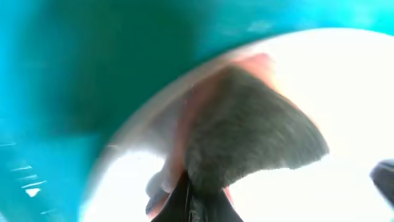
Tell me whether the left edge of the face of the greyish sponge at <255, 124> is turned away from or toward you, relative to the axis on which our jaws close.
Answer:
toward
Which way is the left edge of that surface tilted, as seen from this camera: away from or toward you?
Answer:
toward
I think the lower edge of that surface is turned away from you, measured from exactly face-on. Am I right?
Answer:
yes
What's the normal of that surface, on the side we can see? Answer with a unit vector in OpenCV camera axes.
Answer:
[0.23, 0.25, -0.94]
